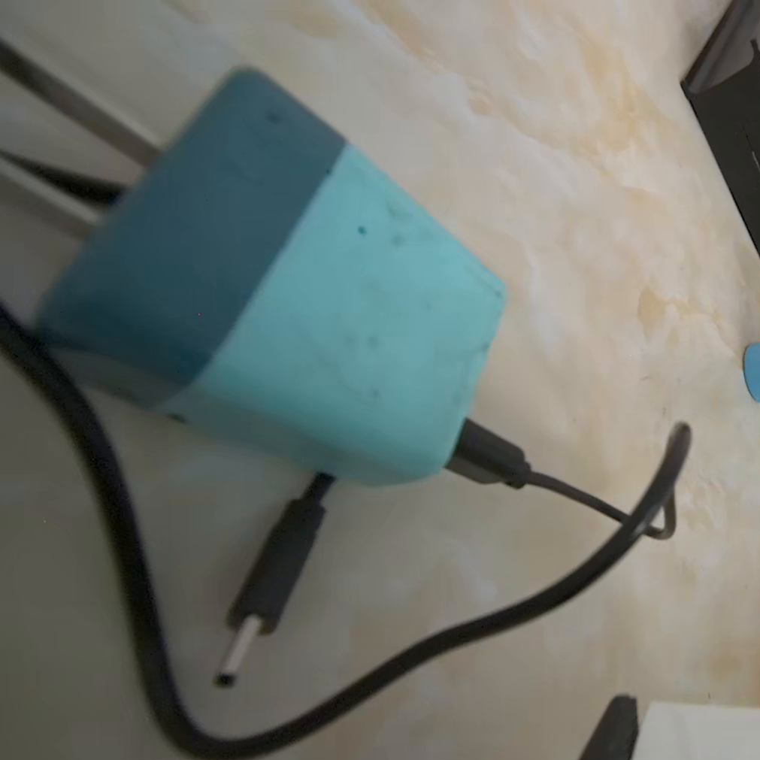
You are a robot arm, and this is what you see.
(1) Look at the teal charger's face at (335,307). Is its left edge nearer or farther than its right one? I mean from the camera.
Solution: Nearer
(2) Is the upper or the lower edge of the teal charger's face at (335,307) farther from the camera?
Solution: The upper edge
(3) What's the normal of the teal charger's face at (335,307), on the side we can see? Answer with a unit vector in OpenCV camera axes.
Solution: (0.44, -0.15, -0.88)
